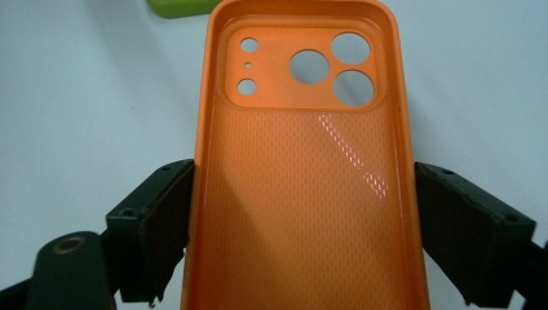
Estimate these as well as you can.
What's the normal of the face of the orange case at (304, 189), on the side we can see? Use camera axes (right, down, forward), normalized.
[-0.01, -0.30, -0.96]
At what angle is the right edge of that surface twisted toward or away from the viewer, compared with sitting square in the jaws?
toward by 1°
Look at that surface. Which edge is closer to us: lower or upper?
lower
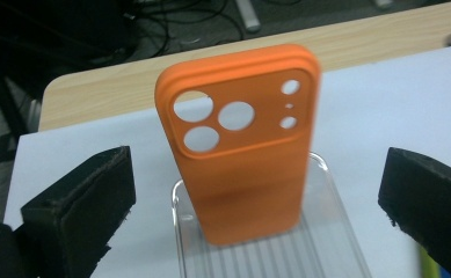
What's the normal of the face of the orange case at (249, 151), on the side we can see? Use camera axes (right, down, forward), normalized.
[0.15, 0.67, -0.73]
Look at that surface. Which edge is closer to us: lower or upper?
upper
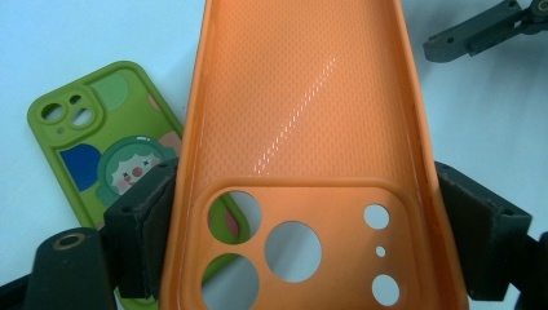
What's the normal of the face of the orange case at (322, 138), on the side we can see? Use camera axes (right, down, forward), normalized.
[0.01, -0.41, -0.91]
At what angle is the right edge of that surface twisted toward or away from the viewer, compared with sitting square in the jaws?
0°
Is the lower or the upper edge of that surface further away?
upper
